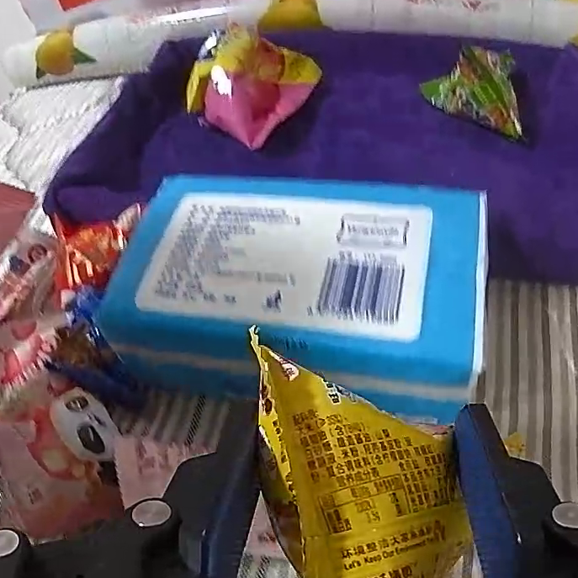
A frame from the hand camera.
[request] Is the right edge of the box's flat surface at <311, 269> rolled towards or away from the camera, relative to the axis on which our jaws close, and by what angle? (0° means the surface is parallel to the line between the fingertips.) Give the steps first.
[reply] Normal (right, down, forward): x=-0.18, y=-0.57, z=-0.80
Line between the fingertips: x=0.99, y=0.00, z=-0.14
Result: 4 degrees towards the camera.
